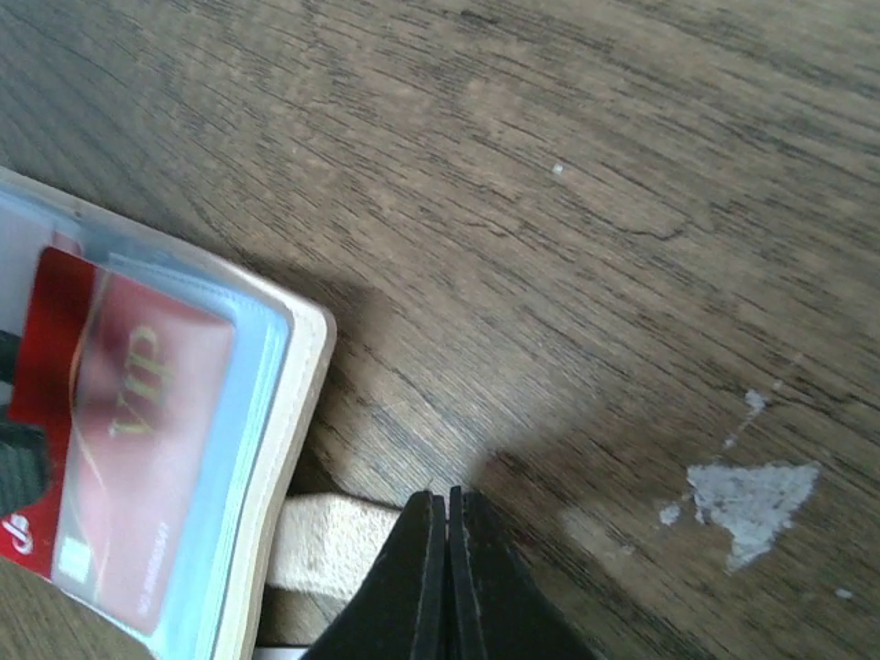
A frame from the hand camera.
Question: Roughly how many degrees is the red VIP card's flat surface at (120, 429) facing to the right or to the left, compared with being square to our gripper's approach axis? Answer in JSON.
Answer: {"direction": "left", "degrees": 18}

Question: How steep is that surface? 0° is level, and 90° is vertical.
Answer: 10°.

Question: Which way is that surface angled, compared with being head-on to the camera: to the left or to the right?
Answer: Left.

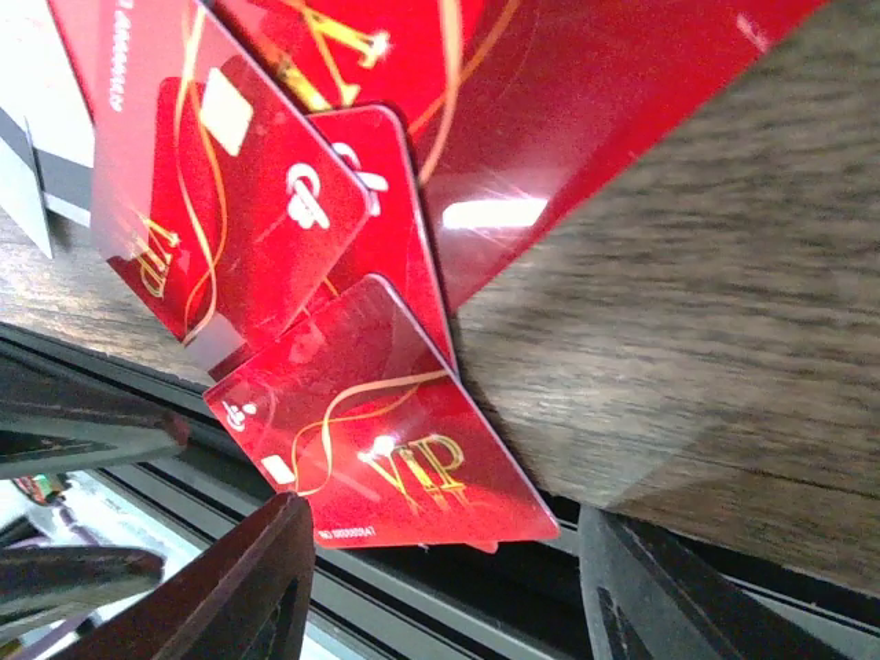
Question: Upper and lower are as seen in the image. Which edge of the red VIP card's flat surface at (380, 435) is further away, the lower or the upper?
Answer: Lower.

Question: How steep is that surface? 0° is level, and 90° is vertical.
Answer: 1°.

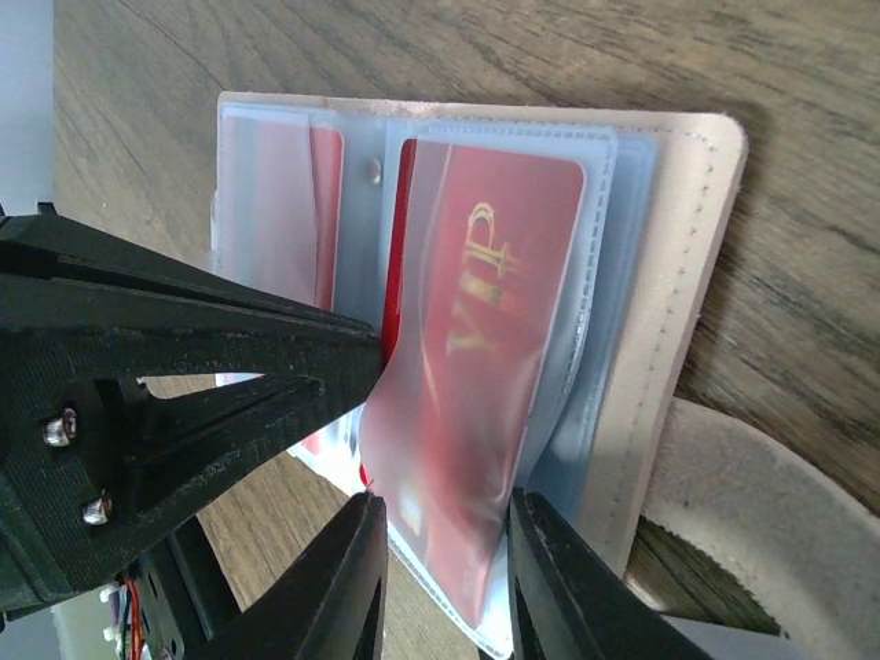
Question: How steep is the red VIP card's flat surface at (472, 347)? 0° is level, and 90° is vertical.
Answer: 7°.

